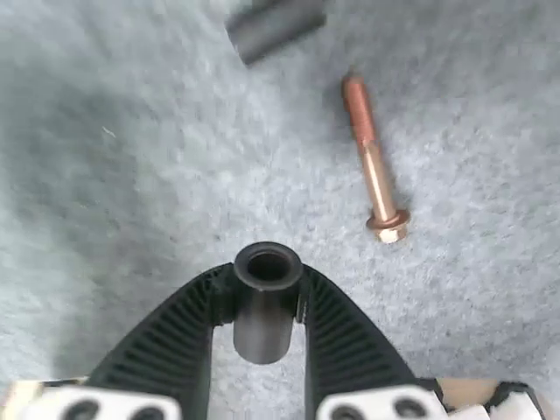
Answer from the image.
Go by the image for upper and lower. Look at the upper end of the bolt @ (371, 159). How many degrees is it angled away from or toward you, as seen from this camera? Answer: 18 degrees toward me
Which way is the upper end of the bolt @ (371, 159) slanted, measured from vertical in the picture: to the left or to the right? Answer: to the left
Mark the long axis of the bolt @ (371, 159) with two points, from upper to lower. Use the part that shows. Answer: (350, 73) and (392, 242)
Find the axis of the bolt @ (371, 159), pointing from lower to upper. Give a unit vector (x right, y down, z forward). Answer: (-0.31, -0.88, -0.35)
